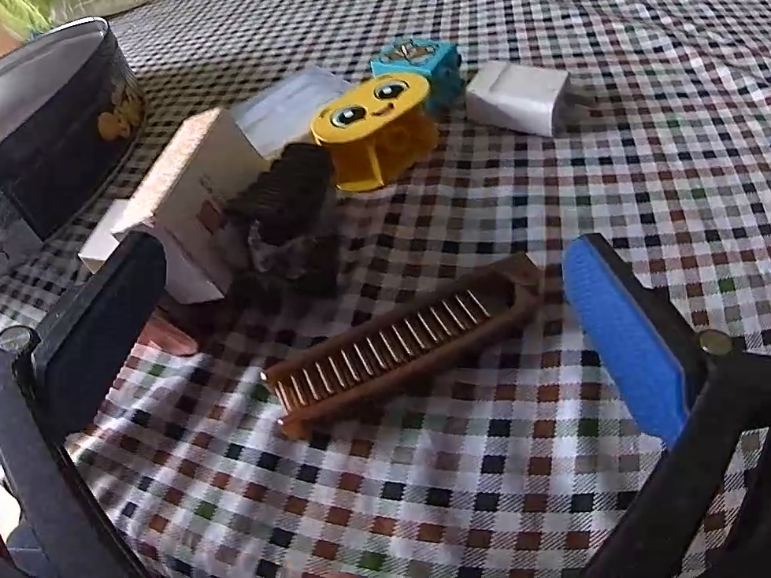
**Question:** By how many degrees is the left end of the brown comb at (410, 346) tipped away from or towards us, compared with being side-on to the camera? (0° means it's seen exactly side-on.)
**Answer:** towards by 6 degrees

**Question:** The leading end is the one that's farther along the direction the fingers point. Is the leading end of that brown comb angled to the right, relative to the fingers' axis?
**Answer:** yes

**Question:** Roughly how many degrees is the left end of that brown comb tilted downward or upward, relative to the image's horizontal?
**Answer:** down by 26 degrees

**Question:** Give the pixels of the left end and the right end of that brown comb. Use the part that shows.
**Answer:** (269, 407) and (544, 271)

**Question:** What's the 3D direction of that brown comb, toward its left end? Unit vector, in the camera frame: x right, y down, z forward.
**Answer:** [-0.89, 0.44, -0.11]

